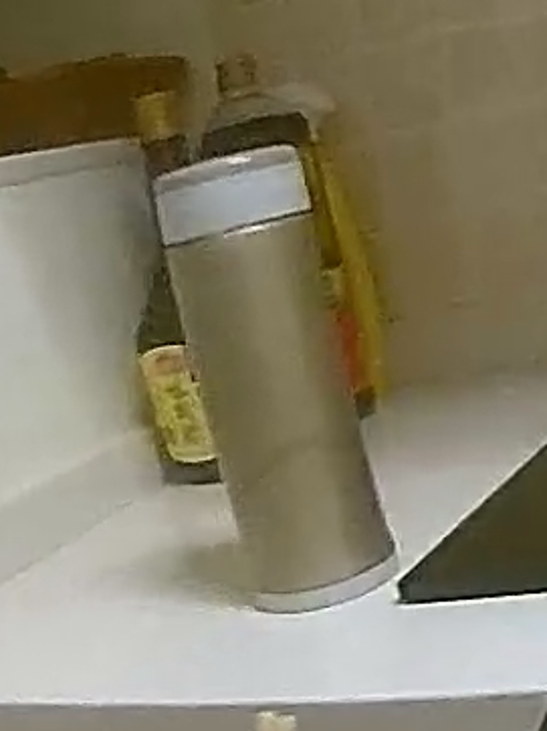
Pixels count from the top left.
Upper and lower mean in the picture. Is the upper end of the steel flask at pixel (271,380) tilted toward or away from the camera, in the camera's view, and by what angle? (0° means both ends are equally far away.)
Toward by 7°

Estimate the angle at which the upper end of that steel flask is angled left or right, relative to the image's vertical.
Left by 12°

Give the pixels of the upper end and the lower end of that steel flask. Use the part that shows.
(229,151) and (326,606)

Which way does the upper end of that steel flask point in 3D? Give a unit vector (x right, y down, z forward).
[-0.21, -0.97, -0.11]

